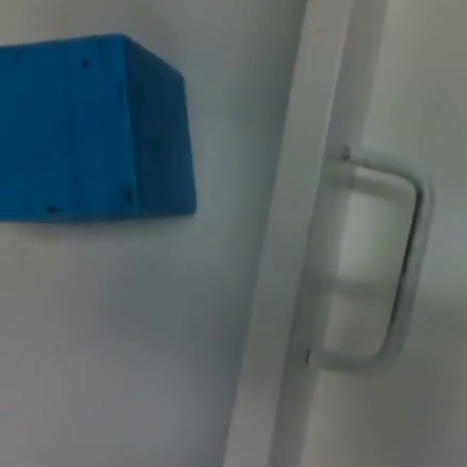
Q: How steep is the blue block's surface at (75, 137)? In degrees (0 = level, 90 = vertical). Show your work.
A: Normal (right, down, forward): (-0.31, -0.01, -0.95)
Up: (-0.38, -0.02, -0.92)
Result: 5°
